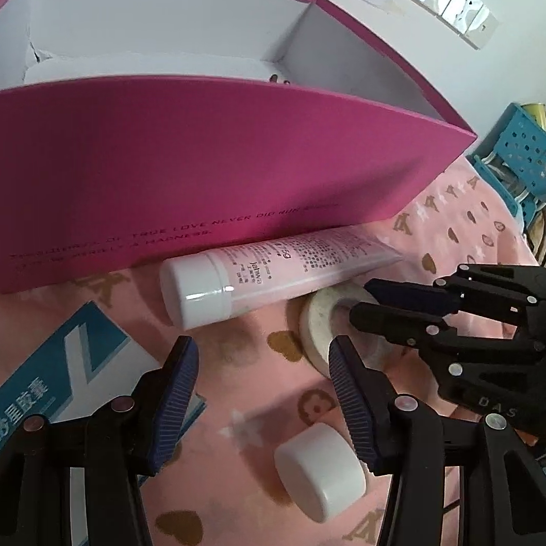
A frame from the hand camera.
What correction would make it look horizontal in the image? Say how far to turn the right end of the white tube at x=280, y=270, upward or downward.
turn it down by 15°

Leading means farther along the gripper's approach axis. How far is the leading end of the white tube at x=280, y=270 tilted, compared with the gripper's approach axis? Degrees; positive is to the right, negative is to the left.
54

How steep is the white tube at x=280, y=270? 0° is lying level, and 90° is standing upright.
4°

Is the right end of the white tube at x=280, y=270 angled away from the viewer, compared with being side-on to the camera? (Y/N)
Y

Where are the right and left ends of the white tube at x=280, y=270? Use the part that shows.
x=396, y=239 and x=164, y=300

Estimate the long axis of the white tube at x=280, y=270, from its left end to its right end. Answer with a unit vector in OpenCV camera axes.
x=0.79, y=-0.21, z=0.58

